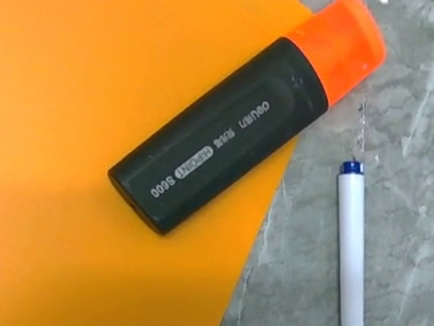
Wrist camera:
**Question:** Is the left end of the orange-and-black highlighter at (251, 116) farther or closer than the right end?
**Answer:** Closer.

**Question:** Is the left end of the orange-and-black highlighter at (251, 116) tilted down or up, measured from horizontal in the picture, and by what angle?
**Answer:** Down by 39°.

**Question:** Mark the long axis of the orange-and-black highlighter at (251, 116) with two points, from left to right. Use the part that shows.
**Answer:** (135, 211) and (373, 18)

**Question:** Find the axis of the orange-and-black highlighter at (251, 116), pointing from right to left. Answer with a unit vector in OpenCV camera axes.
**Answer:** x=-0.74, y=0.61, z=-0.29

